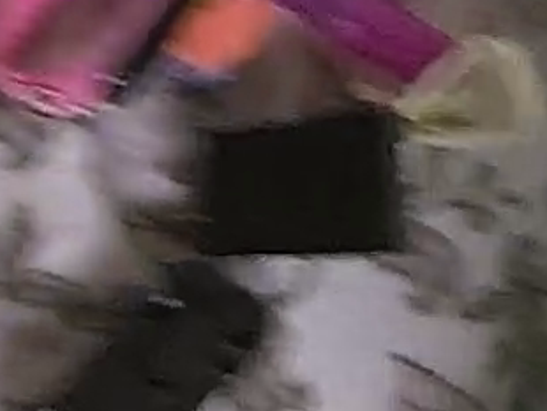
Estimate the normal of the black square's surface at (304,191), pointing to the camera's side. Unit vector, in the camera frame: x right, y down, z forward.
[-0.30, -0.02, -0.96]
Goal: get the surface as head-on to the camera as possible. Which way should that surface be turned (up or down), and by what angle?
turn it 2° down
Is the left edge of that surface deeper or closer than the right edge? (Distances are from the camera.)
deeper
